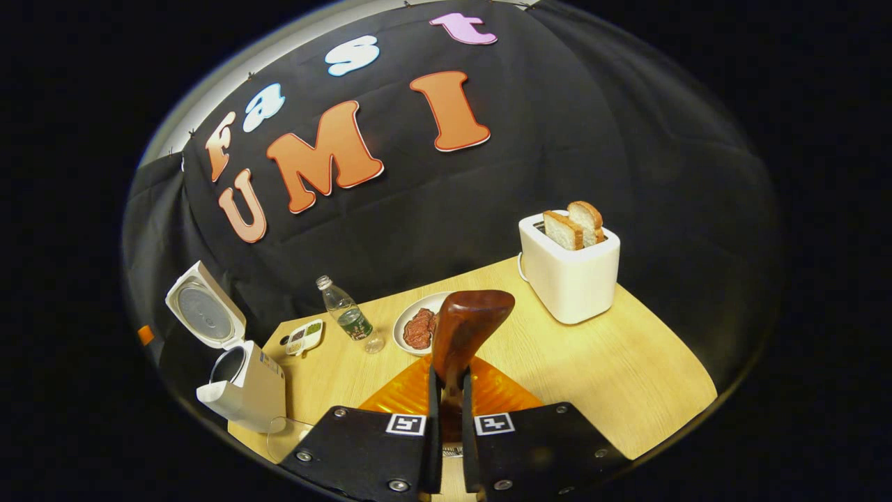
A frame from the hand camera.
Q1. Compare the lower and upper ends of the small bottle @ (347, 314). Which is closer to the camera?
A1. Upper

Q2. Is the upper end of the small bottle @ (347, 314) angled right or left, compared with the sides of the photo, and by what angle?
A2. 38 deg left

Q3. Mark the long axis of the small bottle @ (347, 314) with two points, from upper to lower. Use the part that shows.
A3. (320, 276) and (377, 350)

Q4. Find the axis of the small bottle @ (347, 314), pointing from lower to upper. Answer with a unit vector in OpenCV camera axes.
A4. [-0.39, -0.88, -0.27]

